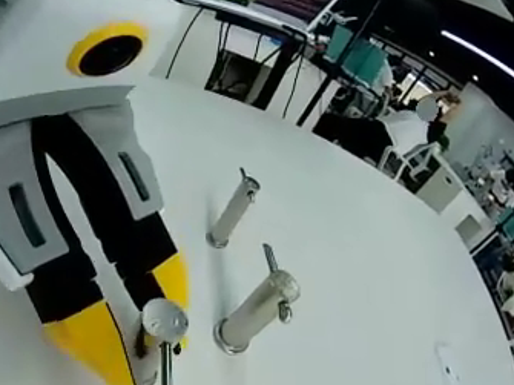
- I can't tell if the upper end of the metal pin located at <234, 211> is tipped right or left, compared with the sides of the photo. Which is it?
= Right.
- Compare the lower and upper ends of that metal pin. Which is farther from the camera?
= Lower.
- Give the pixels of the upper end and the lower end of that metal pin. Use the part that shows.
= <255, 176> and <212, 245>
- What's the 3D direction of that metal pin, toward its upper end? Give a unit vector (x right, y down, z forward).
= [0.48, -0.74, -0.47]
